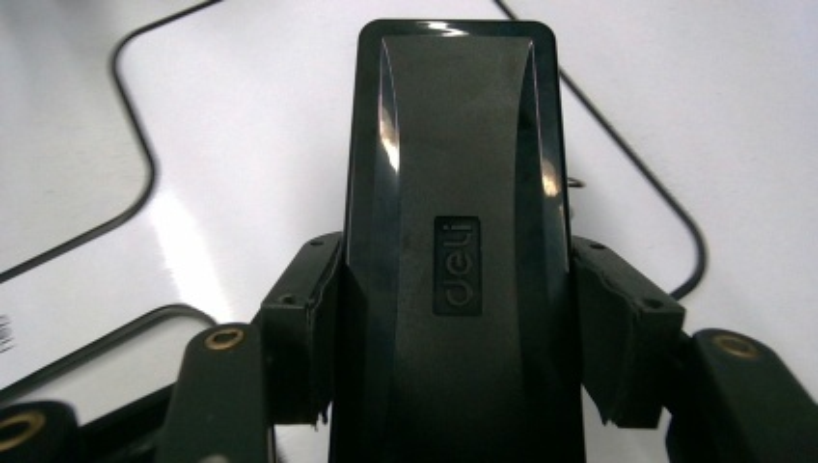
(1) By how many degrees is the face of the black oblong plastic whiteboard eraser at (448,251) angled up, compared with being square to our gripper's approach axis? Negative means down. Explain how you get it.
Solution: Normal (right, down, forward): [-0.05, -0.26, -0.96]
Fingers: [-0.01, -0.31, 0.95]
Result: 33
